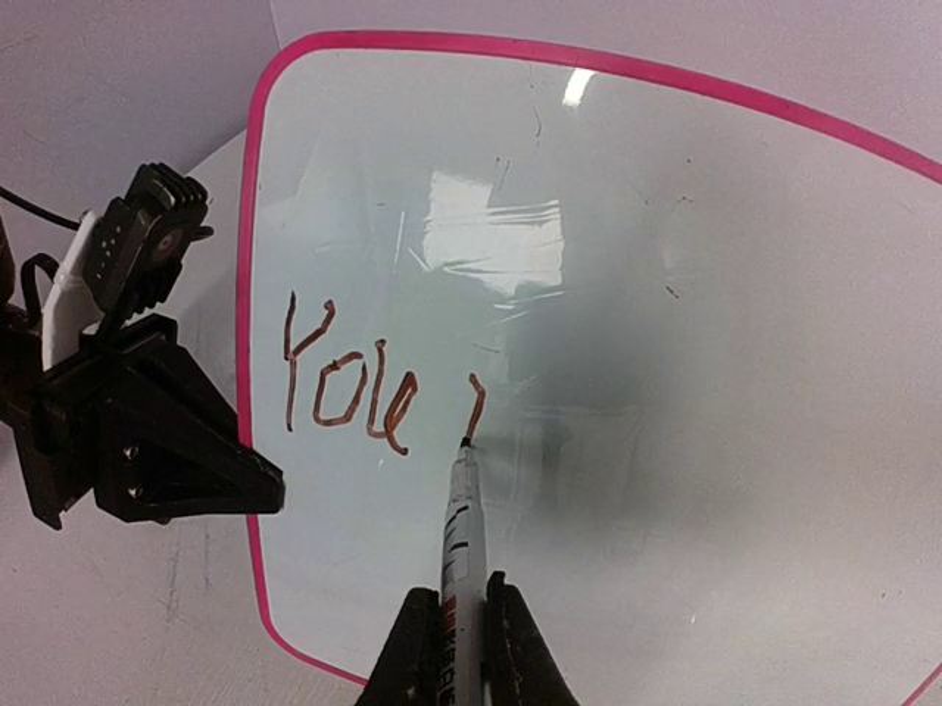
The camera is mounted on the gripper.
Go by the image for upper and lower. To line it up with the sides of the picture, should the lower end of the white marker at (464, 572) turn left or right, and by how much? 0°
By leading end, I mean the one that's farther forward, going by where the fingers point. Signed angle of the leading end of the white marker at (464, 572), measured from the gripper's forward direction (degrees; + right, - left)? 0
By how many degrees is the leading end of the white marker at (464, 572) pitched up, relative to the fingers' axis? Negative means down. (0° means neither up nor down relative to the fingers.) -16
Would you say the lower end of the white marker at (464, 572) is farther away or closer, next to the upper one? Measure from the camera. Closer
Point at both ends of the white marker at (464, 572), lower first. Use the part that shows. (464, 705) and (463, 439)
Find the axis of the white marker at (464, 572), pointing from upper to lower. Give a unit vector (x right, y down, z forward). x=0.02, y=0.17, z=-0.99
